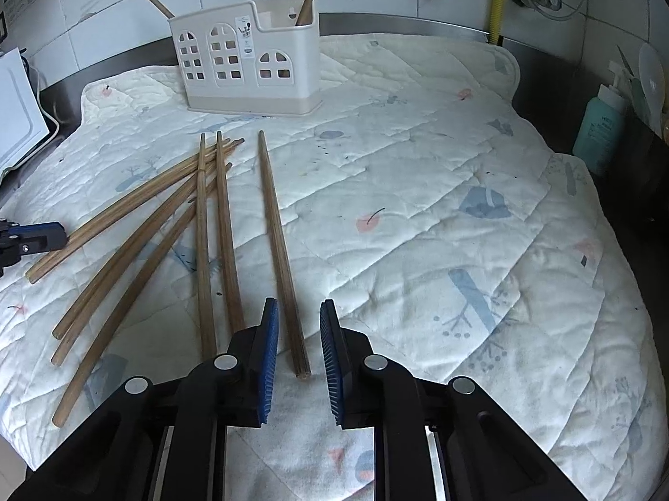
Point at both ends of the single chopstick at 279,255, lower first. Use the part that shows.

302,377 and 259,131

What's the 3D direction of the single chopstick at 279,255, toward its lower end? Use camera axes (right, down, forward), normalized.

[0.25, 0.74, -0.62]

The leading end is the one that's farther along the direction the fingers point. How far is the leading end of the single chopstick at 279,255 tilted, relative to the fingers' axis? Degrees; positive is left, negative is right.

11

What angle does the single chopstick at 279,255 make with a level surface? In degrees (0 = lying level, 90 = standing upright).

0 degrees.

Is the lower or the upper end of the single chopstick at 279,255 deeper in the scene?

Upper.

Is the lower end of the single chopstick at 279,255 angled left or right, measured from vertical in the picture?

Right.

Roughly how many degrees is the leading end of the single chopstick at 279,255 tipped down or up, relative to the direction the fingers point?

Up by 31 degrees.

